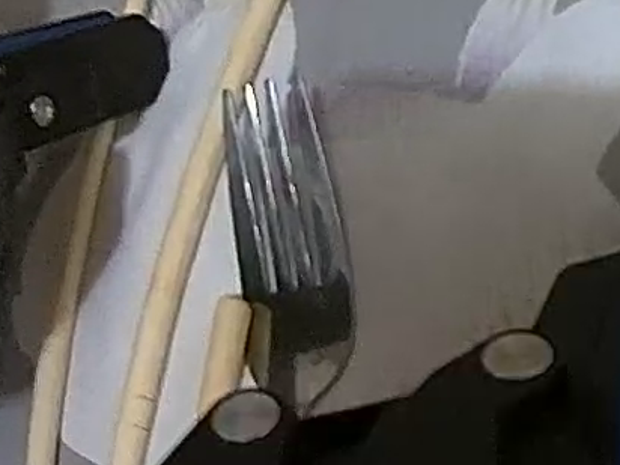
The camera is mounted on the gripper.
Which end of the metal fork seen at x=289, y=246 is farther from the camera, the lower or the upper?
upper
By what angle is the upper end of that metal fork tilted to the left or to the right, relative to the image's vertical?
7° left
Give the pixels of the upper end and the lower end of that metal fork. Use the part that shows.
x=276, y=79 and x=315, y=412
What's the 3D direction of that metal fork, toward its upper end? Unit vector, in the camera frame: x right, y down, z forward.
[-0.08, -0.91, 0.41]
